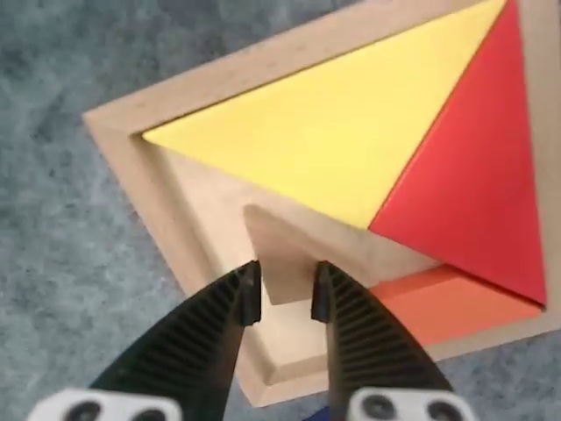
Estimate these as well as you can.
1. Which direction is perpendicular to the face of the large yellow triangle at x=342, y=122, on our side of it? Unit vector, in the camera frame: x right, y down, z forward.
(0.04, 0.41, -0.91)
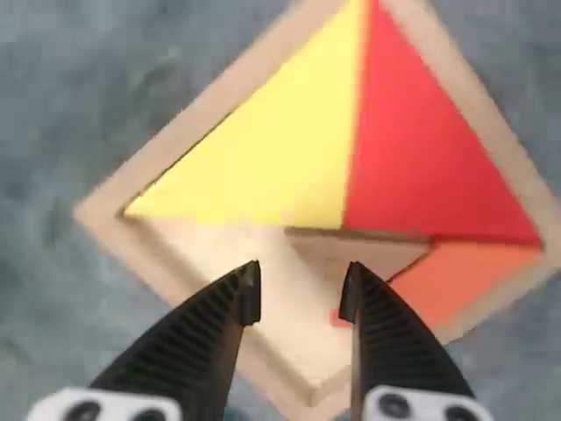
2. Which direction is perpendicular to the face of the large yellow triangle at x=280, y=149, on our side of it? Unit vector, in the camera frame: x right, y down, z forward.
(0.03, 0.28, -0.96)
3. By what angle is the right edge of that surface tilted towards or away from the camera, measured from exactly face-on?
2 degrees away
